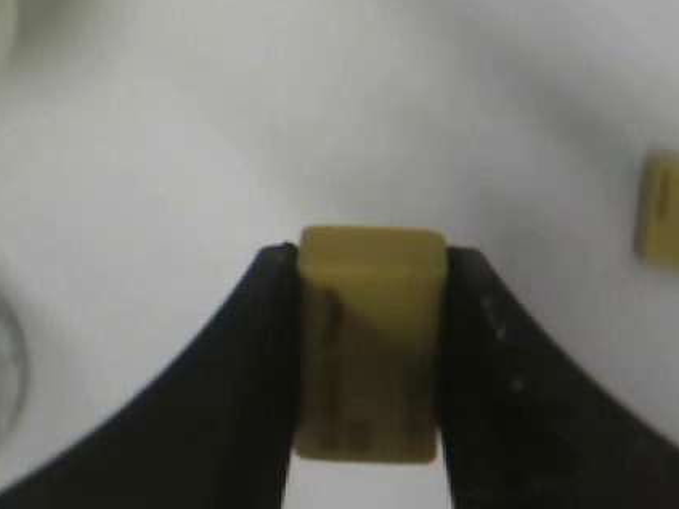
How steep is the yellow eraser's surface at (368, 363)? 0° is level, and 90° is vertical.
21°.
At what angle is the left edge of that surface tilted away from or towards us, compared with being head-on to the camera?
Towards by 3°.
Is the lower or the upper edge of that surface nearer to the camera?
Upper.
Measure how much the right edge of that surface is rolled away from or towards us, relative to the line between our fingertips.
Away by 2°.
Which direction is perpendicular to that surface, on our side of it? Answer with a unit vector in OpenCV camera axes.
(0.01, 0.51, -0.86)
